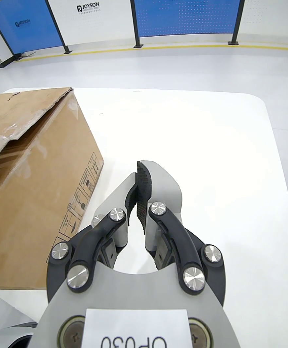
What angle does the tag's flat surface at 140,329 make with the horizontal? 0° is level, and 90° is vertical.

23°.

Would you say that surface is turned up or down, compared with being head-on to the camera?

Up.

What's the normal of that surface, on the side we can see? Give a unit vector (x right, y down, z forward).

(0.01, -0.83, -0.55)

